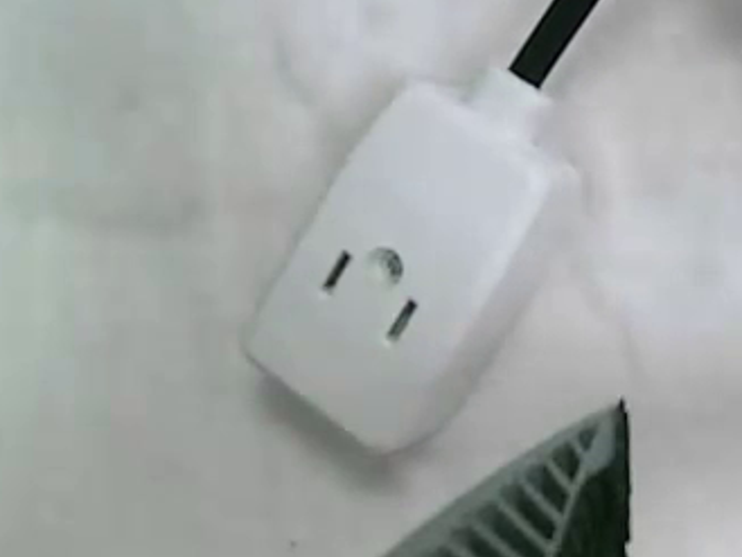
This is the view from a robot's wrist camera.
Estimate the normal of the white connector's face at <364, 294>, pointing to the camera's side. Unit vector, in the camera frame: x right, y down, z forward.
x=-0.46, y=0.10, z=-0.88
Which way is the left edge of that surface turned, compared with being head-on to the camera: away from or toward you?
Away
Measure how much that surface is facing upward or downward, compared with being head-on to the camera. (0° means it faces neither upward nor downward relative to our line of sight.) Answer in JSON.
{"direction": "down", "degrees": 7}
